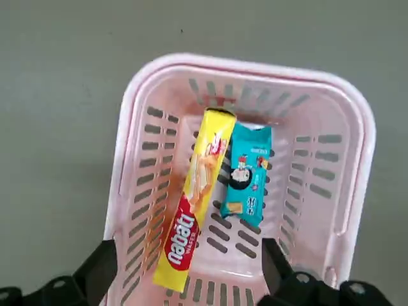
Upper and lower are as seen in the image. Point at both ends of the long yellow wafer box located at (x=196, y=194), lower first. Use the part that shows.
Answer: (x=168, y=288) and (x=221, y=110)
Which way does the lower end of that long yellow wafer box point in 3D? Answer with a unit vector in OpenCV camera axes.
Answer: x=-0.28, y=0.96, z=0.07
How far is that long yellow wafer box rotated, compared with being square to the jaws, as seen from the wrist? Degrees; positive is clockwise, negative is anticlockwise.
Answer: 17
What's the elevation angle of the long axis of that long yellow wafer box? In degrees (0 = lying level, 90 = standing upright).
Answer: 0 degrees
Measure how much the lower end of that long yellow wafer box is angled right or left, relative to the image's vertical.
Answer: 17 degrees left
